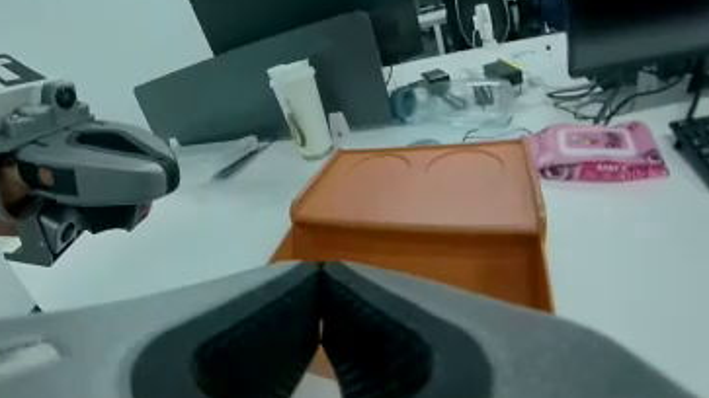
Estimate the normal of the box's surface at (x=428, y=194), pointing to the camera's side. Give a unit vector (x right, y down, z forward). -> [-0.24, -0.78, -0.58]
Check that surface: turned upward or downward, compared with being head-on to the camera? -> Upward.
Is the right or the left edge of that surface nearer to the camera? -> The right edge.
